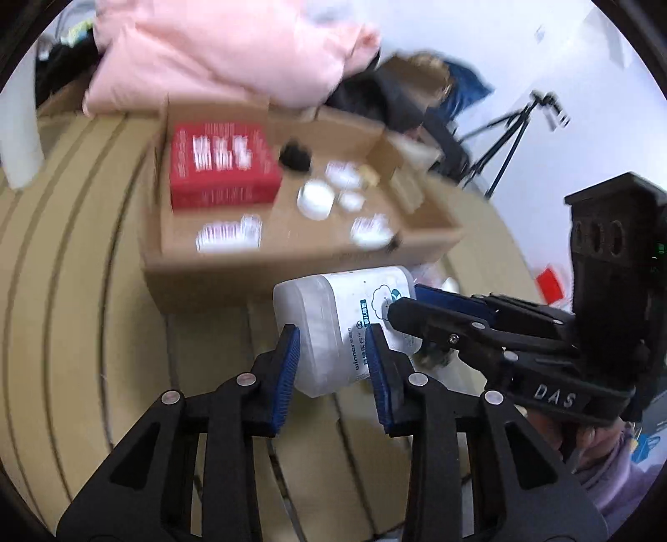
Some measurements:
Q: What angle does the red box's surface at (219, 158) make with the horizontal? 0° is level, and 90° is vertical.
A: 1°
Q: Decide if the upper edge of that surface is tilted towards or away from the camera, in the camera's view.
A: away from the camera
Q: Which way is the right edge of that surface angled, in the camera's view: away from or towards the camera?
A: away from the camera
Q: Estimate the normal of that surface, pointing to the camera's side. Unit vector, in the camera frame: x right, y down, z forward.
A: x=0.44, y=-0.47, z=-0.77
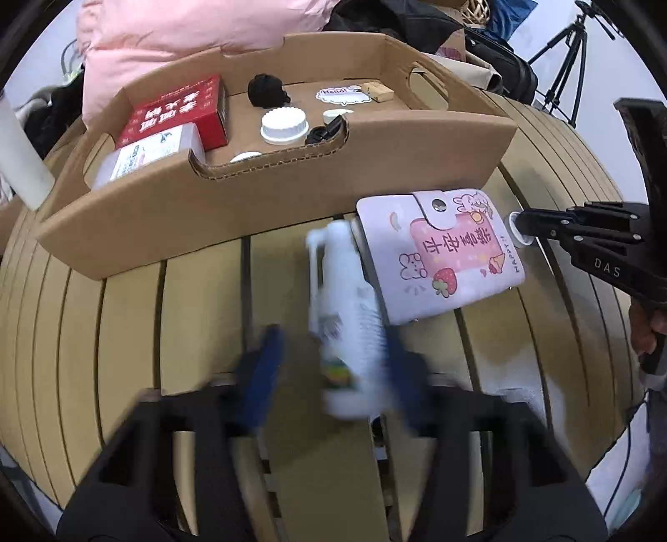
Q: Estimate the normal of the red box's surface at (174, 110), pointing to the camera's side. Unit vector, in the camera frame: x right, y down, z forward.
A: x=0.02, y=-0.40, z=-0.92
